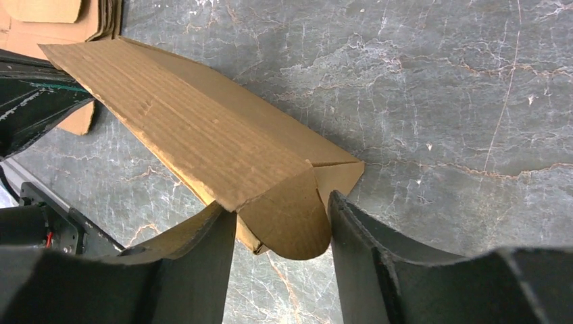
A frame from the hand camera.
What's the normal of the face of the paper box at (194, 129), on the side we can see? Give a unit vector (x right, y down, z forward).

x=0.12, y=-0.73, z=-0.67

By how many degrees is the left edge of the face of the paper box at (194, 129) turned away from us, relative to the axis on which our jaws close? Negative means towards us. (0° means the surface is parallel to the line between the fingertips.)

-7

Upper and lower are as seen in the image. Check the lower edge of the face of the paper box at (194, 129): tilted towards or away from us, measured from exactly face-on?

Towards.

